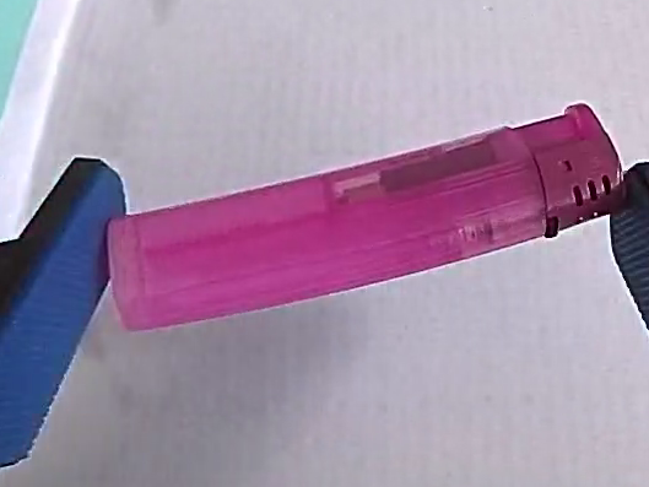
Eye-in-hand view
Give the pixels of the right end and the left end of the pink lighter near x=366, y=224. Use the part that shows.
x=617, y=152 and x=110, y=276

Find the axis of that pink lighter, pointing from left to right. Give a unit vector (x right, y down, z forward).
(0.97, -0.23, -0.01)

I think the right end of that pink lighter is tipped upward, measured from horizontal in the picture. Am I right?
Yes

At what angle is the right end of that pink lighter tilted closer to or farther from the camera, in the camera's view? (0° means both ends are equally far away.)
3° farther

